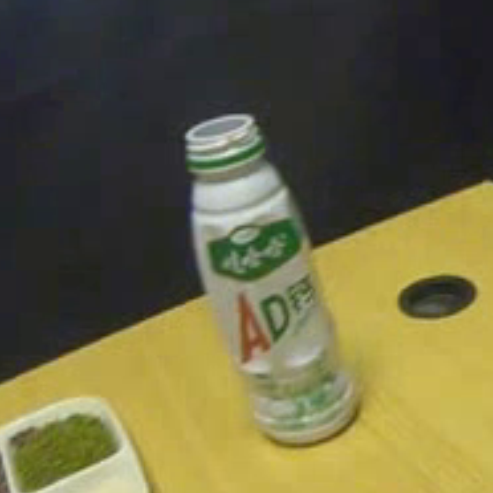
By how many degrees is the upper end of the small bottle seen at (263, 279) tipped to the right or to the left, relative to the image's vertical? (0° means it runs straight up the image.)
left by 18 degrees

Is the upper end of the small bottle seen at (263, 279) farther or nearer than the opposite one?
nearer

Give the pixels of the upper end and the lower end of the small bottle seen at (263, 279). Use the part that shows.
(215, 117) and (322, 439)

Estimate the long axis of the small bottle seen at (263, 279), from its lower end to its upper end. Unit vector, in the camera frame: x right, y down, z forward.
[-0.27, -0.91, -0.32]

